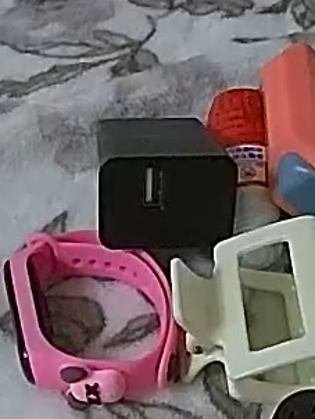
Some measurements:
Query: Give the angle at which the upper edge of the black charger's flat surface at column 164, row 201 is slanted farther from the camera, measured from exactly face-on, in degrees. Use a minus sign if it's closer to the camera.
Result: -14
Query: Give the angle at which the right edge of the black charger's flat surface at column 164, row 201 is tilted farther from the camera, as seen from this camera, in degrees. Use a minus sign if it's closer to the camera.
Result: 6
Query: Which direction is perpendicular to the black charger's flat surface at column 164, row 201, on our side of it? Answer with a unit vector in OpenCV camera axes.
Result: (0.10, 0.24, -0.96)
